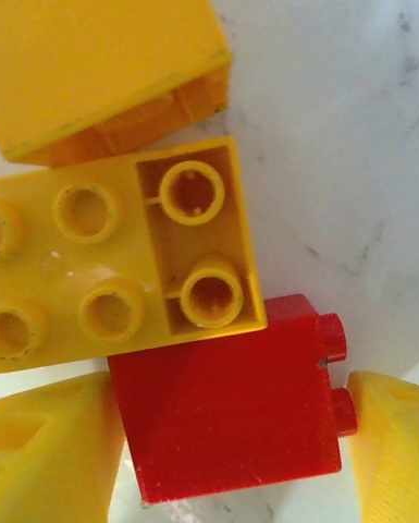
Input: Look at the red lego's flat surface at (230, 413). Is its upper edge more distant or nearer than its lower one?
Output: nearer
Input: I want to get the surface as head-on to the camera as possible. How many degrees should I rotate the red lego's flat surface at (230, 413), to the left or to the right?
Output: turn it right by 3°
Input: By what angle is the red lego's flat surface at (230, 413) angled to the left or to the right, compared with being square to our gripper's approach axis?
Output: left by 1°
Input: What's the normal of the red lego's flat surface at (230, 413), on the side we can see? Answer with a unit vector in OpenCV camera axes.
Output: (-0.09, 0.16, -0.98)
